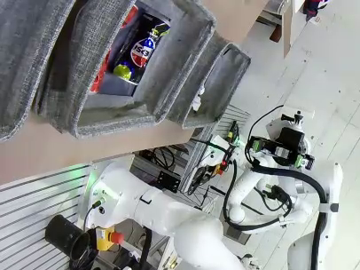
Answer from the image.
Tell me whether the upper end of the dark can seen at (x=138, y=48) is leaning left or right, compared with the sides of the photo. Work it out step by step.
Ends: upper (x=157, y=17); lower (x=122, y=79)
Result: right
